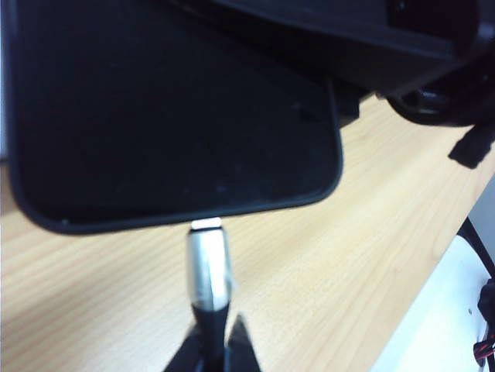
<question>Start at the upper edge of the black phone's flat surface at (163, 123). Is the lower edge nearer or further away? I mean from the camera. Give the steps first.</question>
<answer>Normal (right, down, forward): [0.35, -0.17, -0.92]
Result: Nearer</answer>
